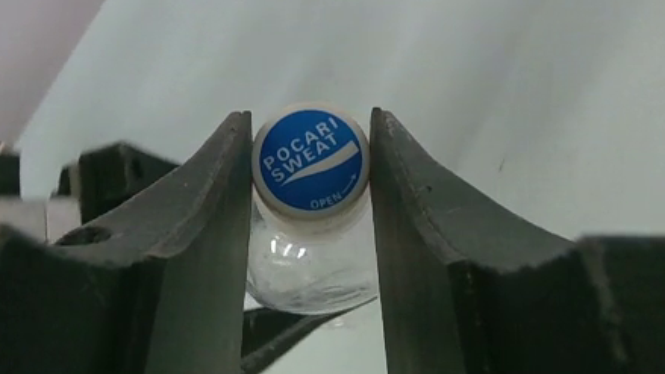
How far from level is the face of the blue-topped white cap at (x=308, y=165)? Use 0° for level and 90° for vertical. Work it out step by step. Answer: Normal (right, down, forward): [0.01, -0.05, -1.00]
Up: [-0.47, -0.22, -0.86]
Result: 30°
